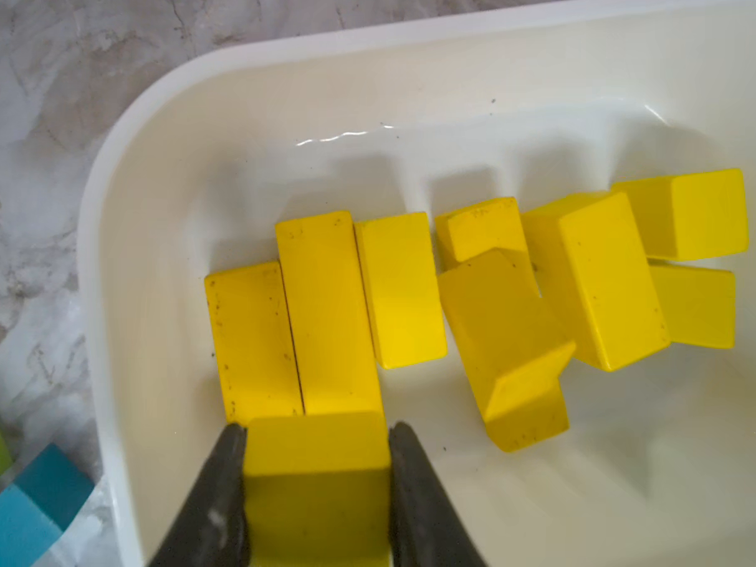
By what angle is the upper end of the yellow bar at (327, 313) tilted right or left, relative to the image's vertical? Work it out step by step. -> Ends: upper (312, 216); lower (344, 422)
Result: 9 degrees left
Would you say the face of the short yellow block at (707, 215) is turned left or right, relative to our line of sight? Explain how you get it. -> Normal (right, down, forward): [0.17, 0.20, -0.96]
Result: Right
